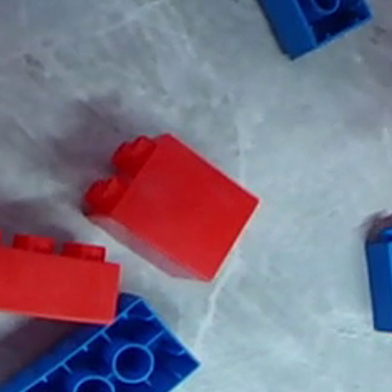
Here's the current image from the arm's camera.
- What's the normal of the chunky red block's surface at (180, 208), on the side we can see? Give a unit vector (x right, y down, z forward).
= [0.38, -0.04, -0.92]
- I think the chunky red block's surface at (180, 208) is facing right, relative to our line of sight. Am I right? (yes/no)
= yes
